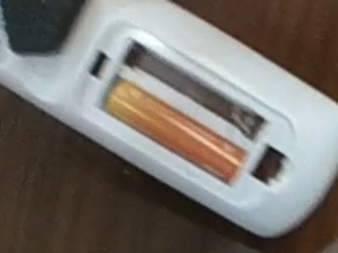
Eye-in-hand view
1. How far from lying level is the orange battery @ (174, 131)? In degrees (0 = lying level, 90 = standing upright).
28 degrees
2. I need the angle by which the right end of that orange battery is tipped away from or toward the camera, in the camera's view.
toward by 9 degrees
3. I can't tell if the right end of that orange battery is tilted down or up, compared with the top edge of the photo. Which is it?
down
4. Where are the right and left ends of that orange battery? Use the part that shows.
(239, 170) and (109, 91)
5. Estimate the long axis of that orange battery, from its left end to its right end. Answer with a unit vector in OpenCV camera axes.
(0.84, 0.51, -0.17)
